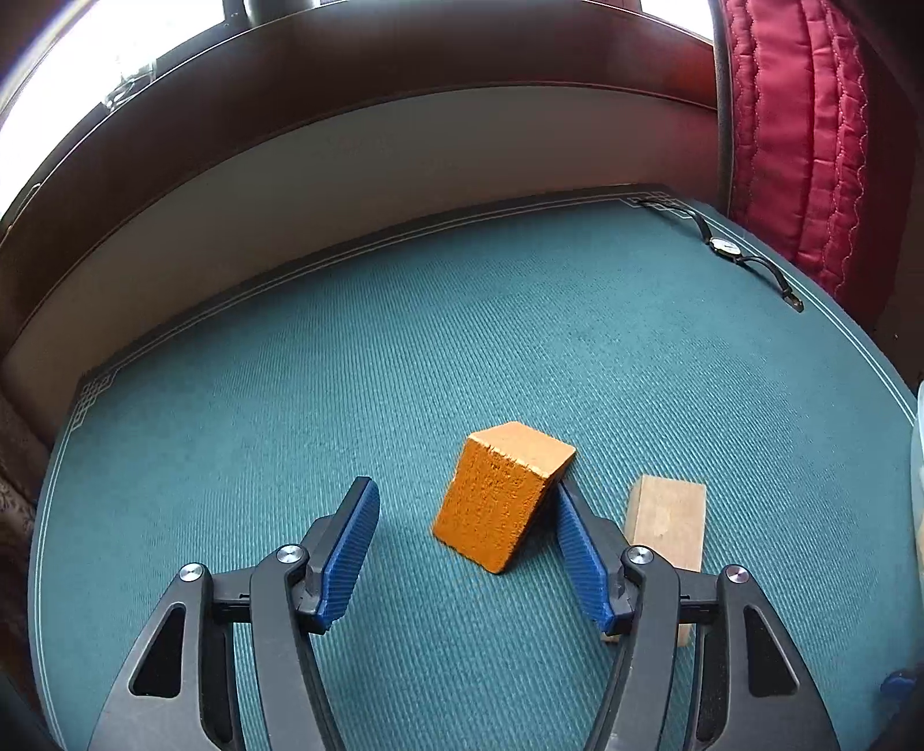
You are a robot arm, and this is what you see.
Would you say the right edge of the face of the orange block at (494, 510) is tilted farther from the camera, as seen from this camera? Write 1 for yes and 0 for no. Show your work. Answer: Normal (right, down, forward): x=-0.49, y=0.02, z=-0.87
Result: 0
